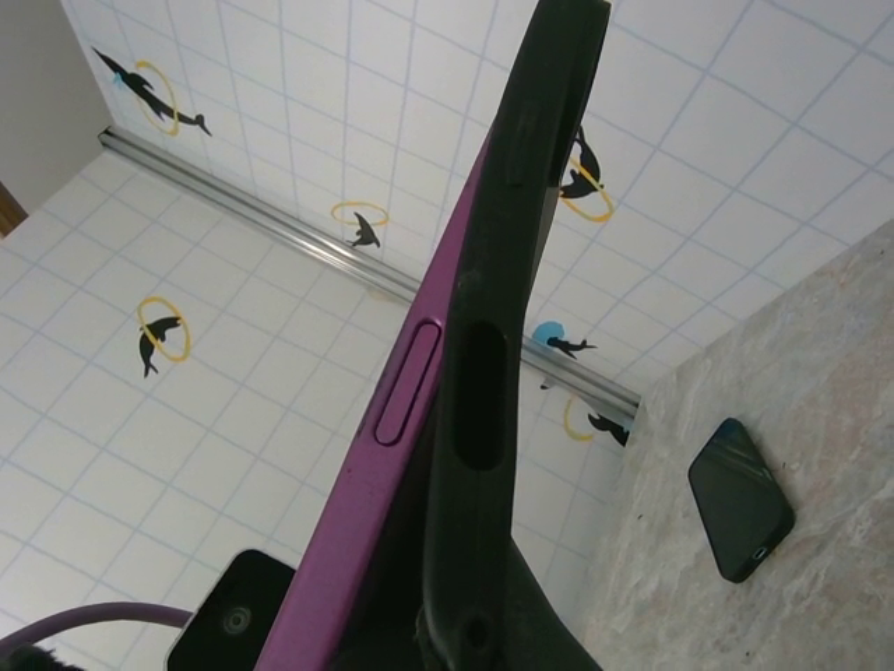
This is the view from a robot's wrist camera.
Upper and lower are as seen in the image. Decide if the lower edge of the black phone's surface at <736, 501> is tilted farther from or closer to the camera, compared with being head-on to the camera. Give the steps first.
Normal (right, down, forward): [-0.88, -0.47, 0.04]
Result: Closer

